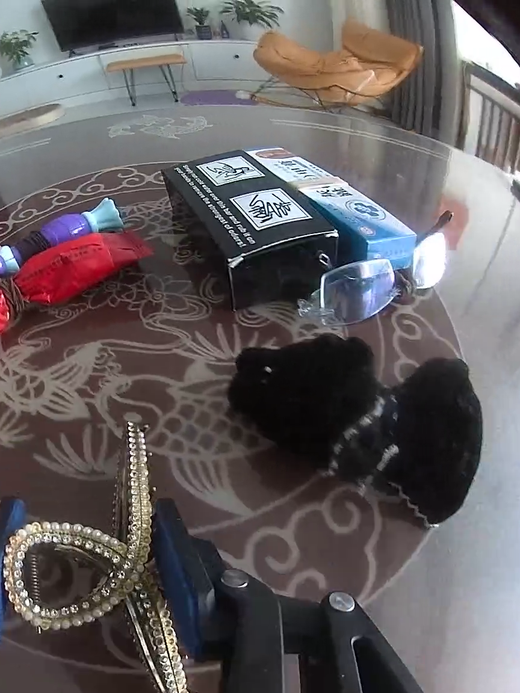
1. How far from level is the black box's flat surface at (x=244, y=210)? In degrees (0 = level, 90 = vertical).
6°
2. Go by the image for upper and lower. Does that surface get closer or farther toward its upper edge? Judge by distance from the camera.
farther
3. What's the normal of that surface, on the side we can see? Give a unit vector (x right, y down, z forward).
[0.01, -0.58, -0.81]
